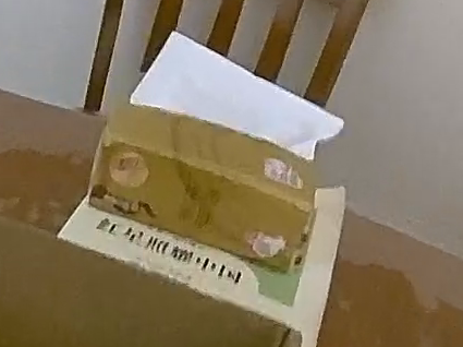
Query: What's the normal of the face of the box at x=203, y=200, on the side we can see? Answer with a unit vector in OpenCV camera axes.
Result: (-0.13, 0.41, -0.90)
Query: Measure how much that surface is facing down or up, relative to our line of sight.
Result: 27 deg down
